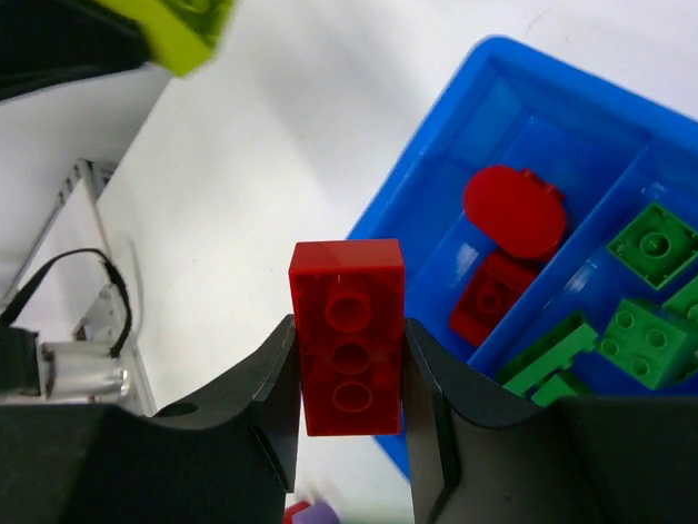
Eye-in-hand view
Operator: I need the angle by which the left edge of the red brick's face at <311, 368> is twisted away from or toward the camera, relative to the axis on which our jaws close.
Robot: 1° toward
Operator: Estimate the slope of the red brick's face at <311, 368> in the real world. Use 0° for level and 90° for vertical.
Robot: 47°
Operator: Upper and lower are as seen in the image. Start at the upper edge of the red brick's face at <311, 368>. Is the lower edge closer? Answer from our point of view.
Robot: No
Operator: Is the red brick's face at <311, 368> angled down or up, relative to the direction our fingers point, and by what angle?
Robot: 26° up
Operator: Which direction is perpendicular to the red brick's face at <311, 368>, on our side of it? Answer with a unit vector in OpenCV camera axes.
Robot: (0.01, 0.39, -0.92)
